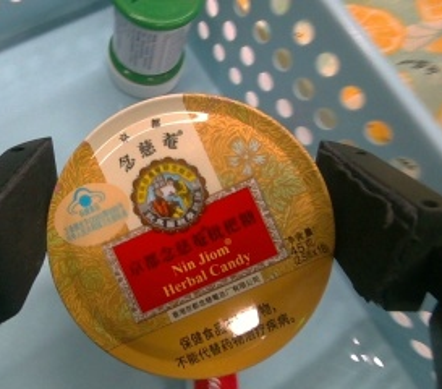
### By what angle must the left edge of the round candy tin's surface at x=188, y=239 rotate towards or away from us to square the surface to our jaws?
0°

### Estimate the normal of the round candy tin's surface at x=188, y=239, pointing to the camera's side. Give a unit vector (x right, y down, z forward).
[0.16, -0.01, -0.99]

